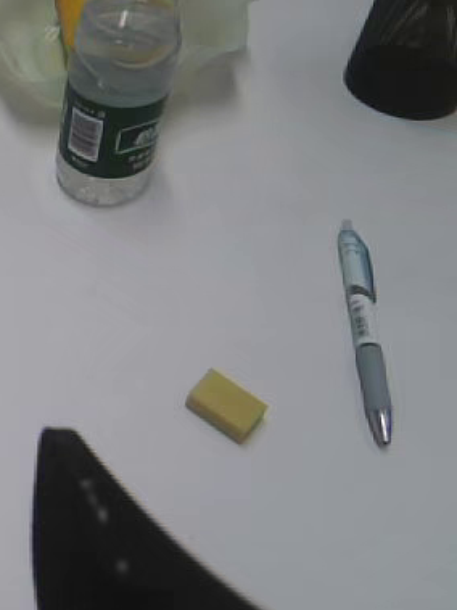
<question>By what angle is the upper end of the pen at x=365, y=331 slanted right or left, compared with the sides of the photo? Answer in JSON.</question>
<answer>{"direction": "left", "degrees": 9}</answer>
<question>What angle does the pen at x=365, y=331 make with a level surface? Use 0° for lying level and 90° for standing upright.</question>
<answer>0 degrees</answer>
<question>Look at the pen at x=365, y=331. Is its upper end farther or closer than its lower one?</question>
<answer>farther</answer>
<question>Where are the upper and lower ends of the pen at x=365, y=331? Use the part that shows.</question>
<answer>x=349, y=220 and x=383, y=446</answer>
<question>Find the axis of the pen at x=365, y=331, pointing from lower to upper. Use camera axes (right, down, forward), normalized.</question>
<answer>[0.00, -0.77, 0.64]</answer>
